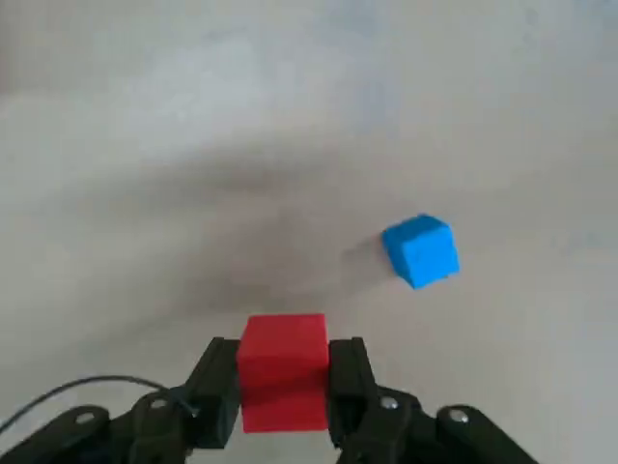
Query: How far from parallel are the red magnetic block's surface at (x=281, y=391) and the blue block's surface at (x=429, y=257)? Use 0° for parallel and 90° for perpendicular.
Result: 12°
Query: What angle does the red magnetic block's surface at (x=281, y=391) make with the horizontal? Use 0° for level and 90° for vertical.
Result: 12°
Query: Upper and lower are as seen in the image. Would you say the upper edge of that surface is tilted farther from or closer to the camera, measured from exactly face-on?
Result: closer
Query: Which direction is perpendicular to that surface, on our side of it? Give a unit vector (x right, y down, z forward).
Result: (-0.01, 0.22, -0.98)
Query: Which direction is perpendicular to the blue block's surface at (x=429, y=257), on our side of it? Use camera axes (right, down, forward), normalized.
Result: (0.20, 0.20, -0.96)
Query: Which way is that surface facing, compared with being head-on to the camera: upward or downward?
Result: down
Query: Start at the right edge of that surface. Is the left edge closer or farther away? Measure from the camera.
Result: closer
